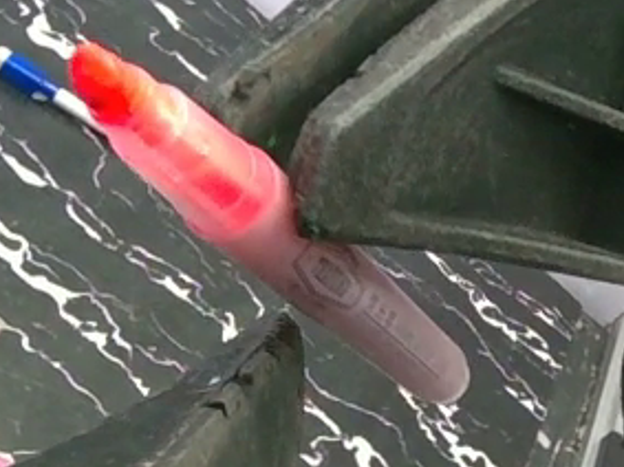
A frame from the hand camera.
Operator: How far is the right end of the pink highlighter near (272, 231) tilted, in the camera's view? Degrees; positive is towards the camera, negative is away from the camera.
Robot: -60
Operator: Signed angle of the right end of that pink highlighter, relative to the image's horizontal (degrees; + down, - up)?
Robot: 40
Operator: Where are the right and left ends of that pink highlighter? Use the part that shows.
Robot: (464, 390) and (65, 60)
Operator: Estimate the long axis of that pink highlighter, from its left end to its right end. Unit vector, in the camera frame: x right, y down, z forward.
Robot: x=0.41, y=0.37, z=0.83
